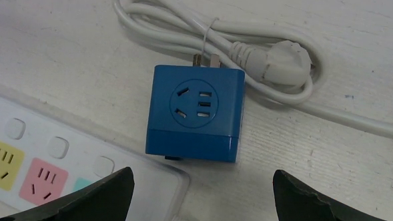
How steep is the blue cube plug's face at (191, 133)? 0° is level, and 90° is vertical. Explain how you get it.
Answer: Normal (right, down, forward): x=-0.18, y=-0.19, z=-0.97
Up: x=-0.19, y=-0.21, z=-0.96
Result: 1°
